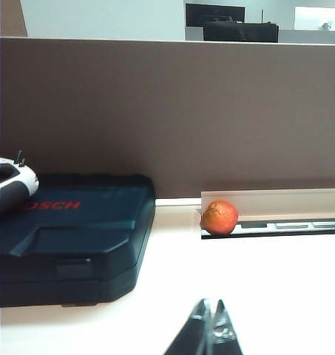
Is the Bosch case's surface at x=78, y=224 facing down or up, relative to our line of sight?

Up

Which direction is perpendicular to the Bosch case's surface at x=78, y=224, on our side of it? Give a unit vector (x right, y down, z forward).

[-0.05, -0.91, -0.40]

